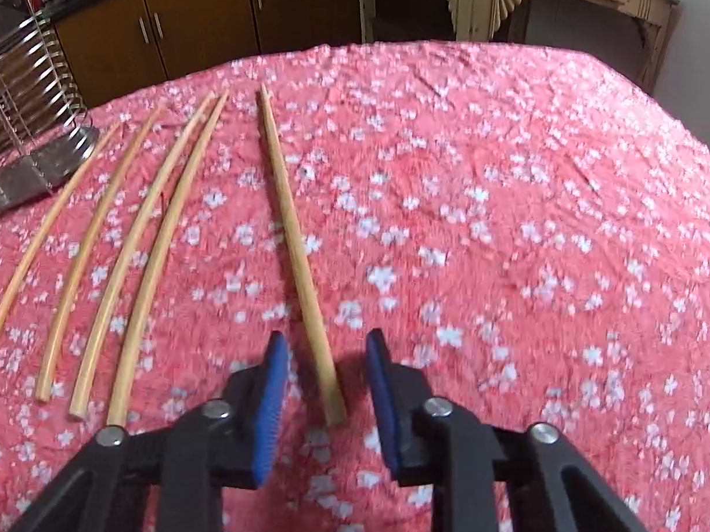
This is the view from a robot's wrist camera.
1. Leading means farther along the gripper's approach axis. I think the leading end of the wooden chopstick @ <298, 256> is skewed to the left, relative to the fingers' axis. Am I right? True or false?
true
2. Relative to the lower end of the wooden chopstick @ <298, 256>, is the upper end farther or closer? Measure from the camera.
farther
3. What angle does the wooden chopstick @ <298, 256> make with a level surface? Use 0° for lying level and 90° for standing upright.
0°
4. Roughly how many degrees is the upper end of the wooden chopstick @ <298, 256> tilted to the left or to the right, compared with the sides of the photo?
left by 13°
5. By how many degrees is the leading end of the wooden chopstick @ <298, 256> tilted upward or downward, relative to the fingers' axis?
up by 35°
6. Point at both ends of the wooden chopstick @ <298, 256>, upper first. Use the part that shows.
<261, 86> and <339, 424>
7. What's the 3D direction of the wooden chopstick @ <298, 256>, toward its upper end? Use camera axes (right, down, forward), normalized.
x=-0.27, y=-0.77, z=0.58
